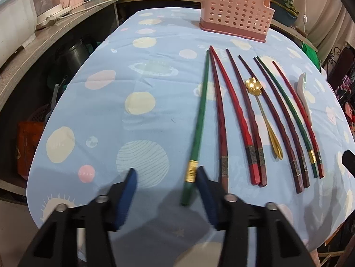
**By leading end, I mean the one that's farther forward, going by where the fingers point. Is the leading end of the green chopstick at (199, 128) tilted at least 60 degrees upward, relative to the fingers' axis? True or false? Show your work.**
Ends: upper (208, 50); lower (183, 205)
Axis, lower to upper (right, down, forward): [0.21, -0.86, 0.47]
Fingers: [-0.09, -0.27, 0.96]
Result: False

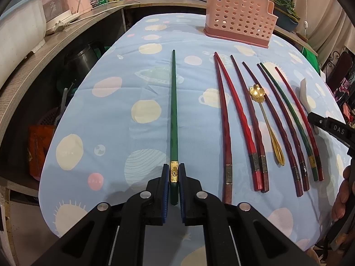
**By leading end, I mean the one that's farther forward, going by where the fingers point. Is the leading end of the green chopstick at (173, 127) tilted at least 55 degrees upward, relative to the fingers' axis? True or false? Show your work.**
Ends: upper (173, 49); lower (174, 205)
Axis, lower to upper (right, down, forward): [-0.02, -0.88, 0.48]
Fingers: [-0.04, -0.27, 0.96]
Result: False

